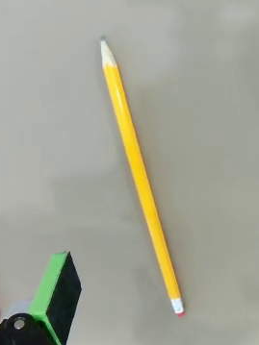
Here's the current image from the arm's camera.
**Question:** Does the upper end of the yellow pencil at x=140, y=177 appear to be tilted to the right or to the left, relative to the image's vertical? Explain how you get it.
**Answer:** Ends: upper x=102, y=38; lower x=181, y=315
Result: To the left.

